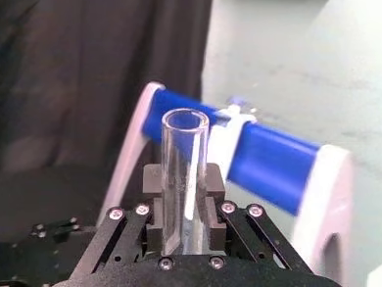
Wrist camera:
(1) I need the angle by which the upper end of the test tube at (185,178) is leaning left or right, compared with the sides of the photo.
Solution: 0 degrees
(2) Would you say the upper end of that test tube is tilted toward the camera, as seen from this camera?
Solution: yes
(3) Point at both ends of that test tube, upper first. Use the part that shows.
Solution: (185,109) and (185,255)
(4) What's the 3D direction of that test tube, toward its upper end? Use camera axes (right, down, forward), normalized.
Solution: [0.01, -0.91, -0.41]
